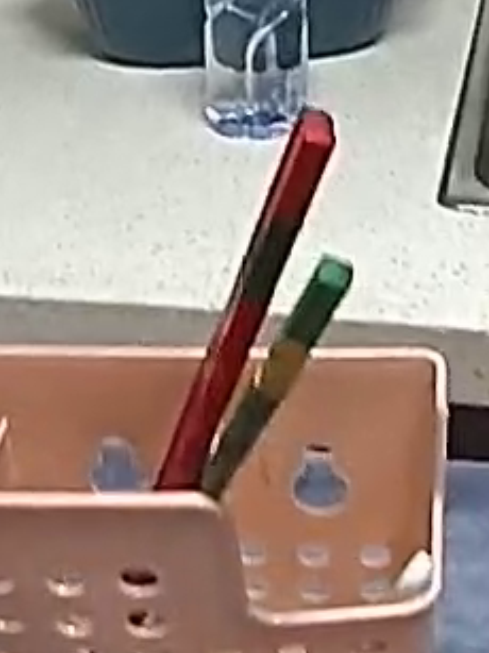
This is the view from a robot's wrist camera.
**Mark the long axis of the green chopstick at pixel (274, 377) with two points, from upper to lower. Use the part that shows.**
(344, 261) and (204, 494)

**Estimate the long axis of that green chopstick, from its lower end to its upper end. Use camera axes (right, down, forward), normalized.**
(0.31, -0.57, -0.76)

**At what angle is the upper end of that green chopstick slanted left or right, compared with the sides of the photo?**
Right by 31°.

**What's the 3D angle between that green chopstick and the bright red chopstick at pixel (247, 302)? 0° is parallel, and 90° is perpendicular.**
16°.

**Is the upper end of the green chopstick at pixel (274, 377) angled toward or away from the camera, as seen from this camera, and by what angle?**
Toward by 52°.

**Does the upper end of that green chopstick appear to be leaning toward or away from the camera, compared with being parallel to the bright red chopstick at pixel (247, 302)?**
Toward.

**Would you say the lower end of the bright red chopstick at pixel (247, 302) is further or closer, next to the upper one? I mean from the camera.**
Further.

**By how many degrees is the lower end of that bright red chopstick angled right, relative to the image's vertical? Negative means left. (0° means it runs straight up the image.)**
-22

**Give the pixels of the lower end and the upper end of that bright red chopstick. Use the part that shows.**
(171, 494) and (325, 112)

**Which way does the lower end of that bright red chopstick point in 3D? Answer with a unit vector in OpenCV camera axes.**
(-0.31, 0.77, 0.56)

